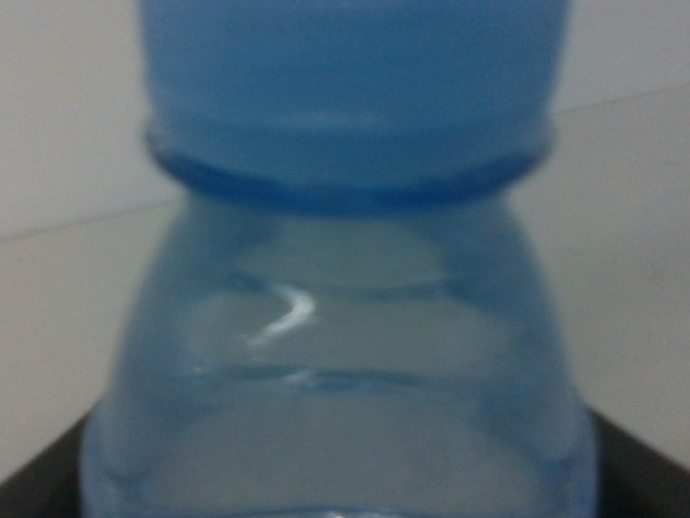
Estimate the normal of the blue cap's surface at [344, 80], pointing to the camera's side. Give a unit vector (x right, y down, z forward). (0.45, 0.49, -0.75)
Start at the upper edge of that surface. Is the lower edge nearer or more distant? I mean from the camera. More distant
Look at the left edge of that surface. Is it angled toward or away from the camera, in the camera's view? Toward the camera
